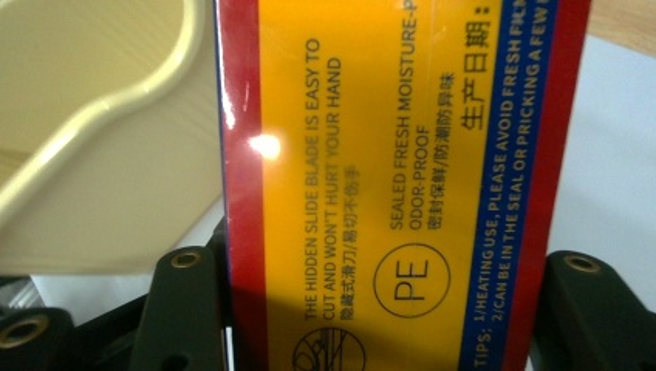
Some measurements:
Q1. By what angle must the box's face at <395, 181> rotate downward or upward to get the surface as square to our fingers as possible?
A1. Turn it 4° down.

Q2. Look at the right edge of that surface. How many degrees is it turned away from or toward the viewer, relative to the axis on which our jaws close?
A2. 1° toward.

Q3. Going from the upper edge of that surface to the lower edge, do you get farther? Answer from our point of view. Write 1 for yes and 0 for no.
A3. 1

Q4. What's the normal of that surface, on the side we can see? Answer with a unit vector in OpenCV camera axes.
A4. x=0.00, y=0.23, z=-0.97

